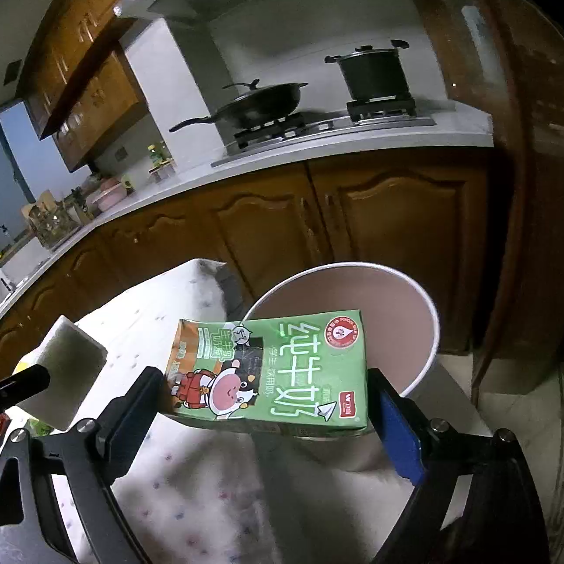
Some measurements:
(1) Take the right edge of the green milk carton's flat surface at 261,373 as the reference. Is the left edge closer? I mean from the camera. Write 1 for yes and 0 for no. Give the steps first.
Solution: Normal (right, down, forward): (-0.21, -0.64, -0.74)
Result: 0
